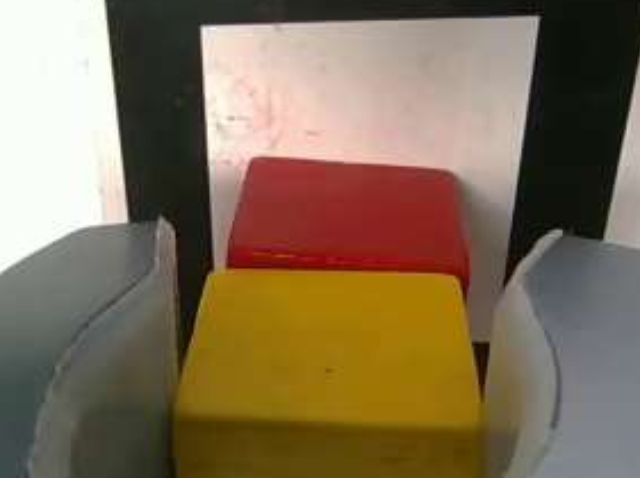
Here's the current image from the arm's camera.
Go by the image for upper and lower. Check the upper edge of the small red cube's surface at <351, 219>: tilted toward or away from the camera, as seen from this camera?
Away.
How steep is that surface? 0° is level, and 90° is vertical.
88 deg.
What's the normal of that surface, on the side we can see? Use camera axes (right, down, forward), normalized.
x=0.07, y=-0.88, z=-0.48
